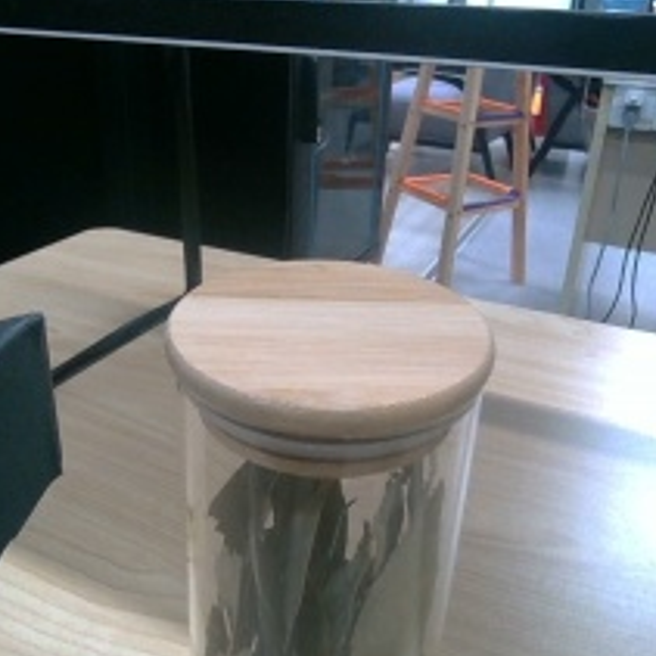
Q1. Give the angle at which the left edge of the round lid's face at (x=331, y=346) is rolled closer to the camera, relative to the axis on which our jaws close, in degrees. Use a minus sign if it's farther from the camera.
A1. 1

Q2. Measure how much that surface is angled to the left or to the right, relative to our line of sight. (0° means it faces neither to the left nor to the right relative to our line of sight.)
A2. right by 4°

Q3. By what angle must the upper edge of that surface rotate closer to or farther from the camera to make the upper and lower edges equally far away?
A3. turn it closer to the camera by 59°

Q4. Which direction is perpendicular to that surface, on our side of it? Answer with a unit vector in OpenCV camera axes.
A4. x=0.04, y=-0.87, z=-0.49

